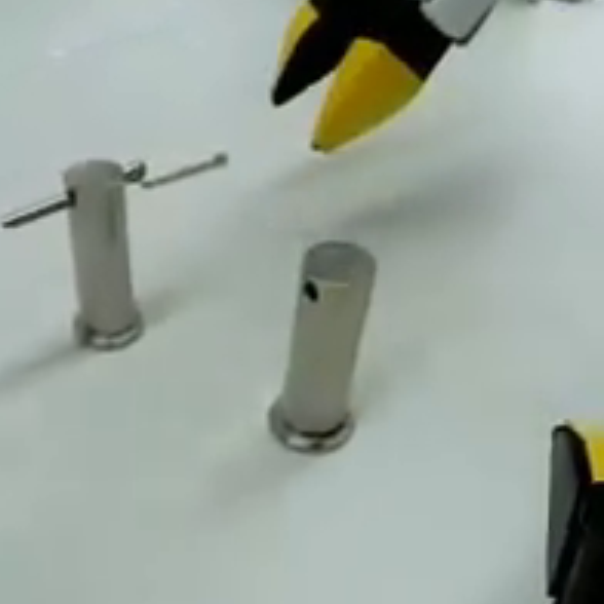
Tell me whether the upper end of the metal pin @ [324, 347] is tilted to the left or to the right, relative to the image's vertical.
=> to the right
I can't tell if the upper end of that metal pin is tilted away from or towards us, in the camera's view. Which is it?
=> towards us
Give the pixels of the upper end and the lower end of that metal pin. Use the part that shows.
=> [343, 241] and [303, 452]
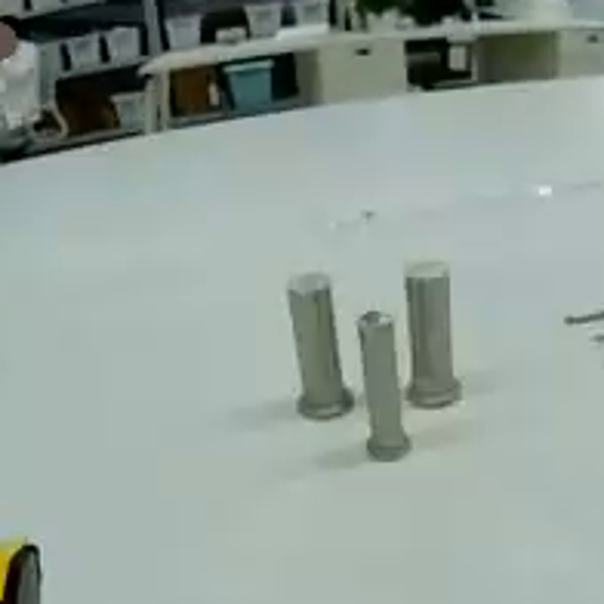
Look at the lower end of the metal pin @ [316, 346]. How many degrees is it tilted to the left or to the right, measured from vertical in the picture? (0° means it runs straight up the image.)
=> to the right by 7°
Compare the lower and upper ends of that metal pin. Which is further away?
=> the lower end
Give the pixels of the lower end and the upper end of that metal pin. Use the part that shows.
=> [325, 418] and [308, 274]
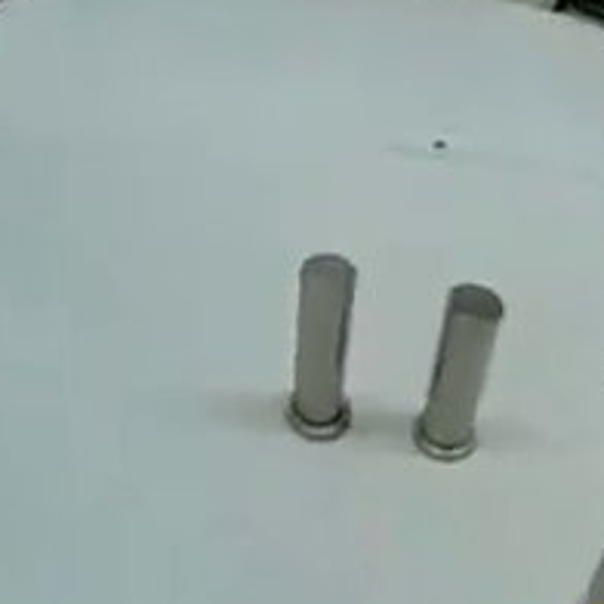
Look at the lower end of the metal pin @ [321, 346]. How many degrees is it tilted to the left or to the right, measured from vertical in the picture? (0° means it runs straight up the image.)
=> to the left by 5°
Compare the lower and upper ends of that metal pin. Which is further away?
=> the lower end
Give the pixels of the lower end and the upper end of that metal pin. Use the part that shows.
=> [316, 439] and [332, 254]
